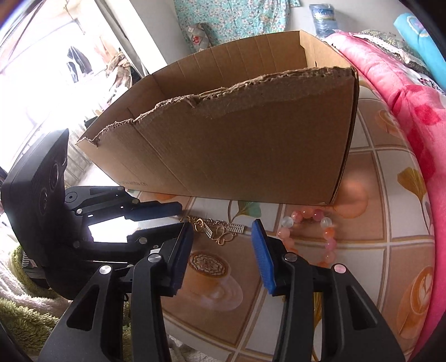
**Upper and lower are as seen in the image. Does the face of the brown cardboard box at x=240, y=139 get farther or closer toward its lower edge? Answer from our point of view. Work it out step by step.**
Normal (right, down, forward): (-0.26, 0.82, -0.50)
Result: Farther

